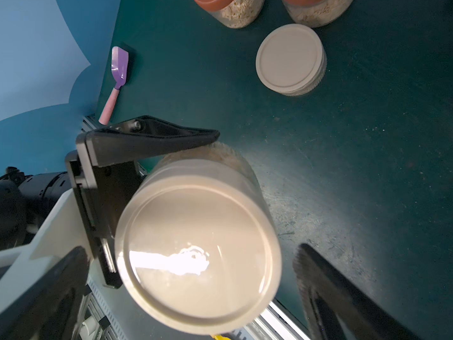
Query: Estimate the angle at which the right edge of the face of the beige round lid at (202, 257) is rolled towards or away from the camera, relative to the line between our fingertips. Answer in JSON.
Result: {"direction": "towards", "degrees": 7}
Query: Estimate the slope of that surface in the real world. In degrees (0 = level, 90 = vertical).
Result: 29 degrees.
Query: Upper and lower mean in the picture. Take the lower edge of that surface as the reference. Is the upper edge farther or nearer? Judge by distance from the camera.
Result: Nearer.
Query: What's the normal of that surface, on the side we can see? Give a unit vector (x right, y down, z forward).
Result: [0.05, 0.25, -0.97]
